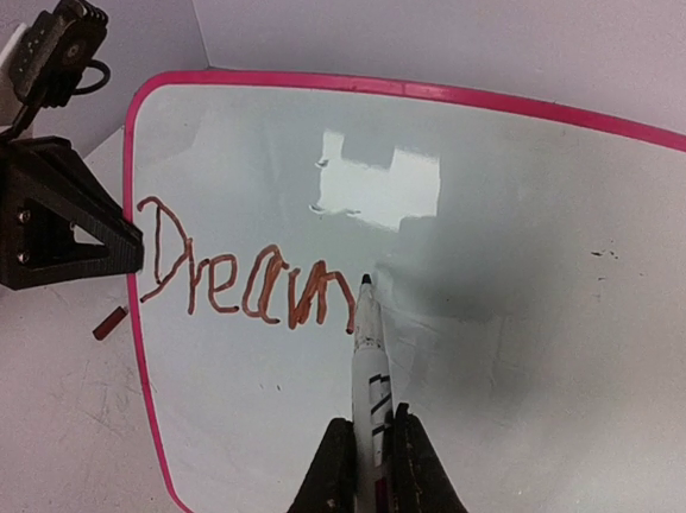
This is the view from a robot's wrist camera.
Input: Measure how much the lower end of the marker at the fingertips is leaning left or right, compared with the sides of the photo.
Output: 0 deg
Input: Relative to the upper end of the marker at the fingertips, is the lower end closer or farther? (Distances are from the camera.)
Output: closer
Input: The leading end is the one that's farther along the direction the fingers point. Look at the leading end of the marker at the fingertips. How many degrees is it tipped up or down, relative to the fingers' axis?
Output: up by 3 deg
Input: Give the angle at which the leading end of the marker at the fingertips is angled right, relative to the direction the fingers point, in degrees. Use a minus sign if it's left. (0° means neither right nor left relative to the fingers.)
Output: 0
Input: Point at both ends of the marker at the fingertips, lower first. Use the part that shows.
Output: (x=372, y=512) and (x=370, y=274)
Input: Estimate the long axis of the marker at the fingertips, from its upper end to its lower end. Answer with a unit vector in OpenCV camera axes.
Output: [-0.05, 0.54, -0.84]
